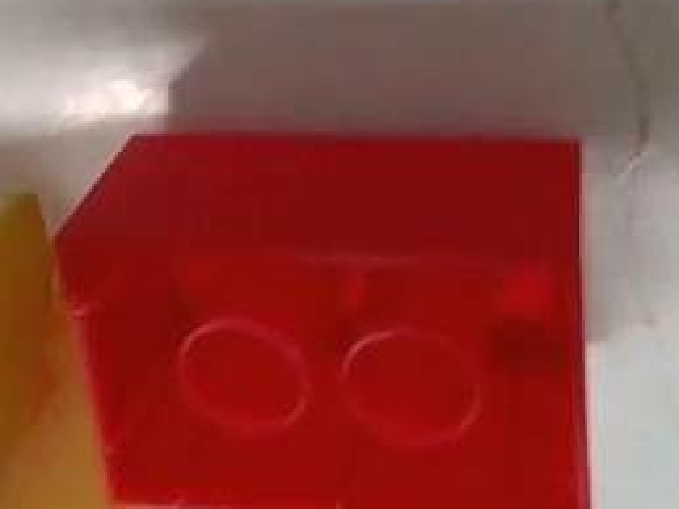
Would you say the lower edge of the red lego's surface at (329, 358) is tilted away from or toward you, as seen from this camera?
away
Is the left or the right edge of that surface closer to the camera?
right
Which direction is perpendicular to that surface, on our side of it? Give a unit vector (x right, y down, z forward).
[-0.23, 0.58, -0.78]
